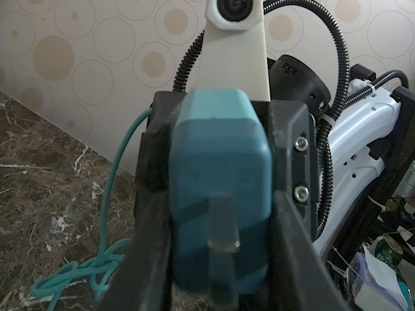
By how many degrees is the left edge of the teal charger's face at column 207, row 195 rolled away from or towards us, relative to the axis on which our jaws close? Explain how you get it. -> Normal (right, down, forward): (-0.05, 0.29, -0.95)
Line between the fingertips: (1.00, 0.00, -0.02)
Result: 2 degrees away
